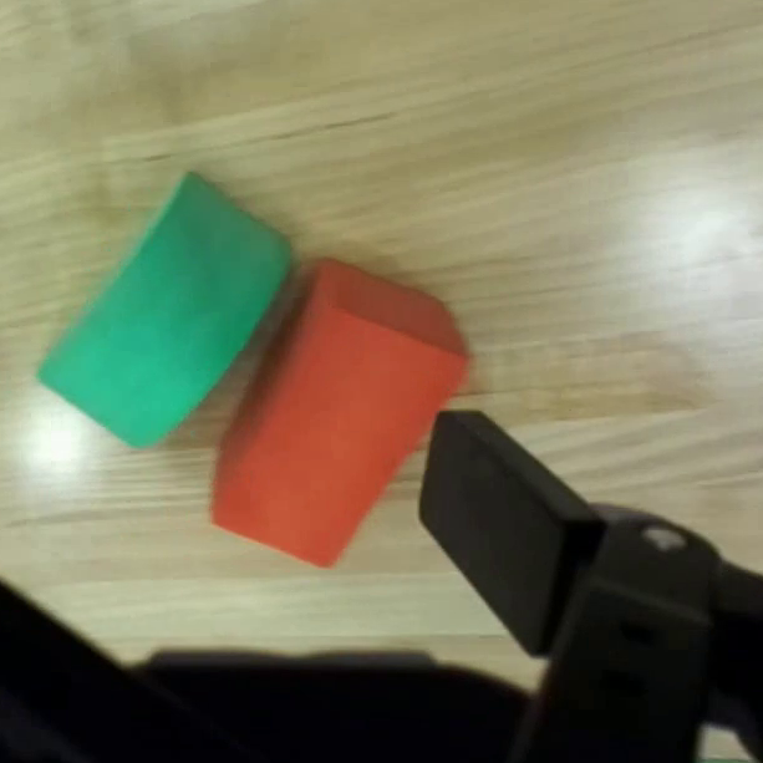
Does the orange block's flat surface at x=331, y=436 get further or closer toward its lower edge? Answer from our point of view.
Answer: further
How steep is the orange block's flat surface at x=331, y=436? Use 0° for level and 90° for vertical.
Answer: 3°
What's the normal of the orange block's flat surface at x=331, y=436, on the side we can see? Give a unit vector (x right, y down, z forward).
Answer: [0.03, 0.44, -0.90]
